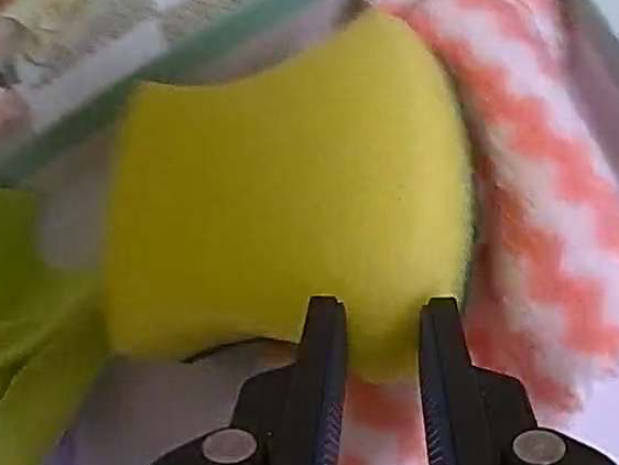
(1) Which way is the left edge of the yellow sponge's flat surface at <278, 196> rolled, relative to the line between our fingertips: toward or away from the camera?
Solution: Away
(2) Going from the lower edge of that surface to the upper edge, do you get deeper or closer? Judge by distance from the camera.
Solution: Deeper
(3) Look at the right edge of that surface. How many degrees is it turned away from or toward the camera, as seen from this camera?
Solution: Toward by 36°
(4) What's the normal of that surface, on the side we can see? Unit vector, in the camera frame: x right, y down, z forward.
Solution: [-0.54, -0.11, -0.84]
